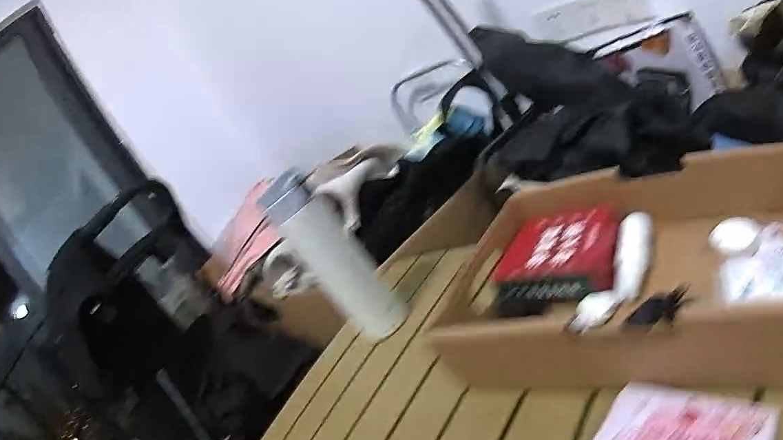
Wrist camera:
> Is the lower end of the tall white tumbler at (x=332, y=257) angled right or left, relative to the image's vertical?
Right.
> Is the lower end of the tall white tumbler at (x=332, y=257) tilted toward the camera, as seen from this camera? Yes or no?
No.
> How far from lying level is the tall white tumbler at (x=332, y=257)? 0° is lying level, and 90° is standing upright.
89°.
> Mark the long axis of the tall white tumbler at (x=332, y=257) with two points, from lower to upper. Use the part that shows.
(x=392, y=332) and (x=273, y=181)
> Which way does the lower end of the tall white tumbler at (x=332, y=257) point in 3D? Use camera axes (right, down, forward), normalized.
[0.55, 0.79, 0.27]
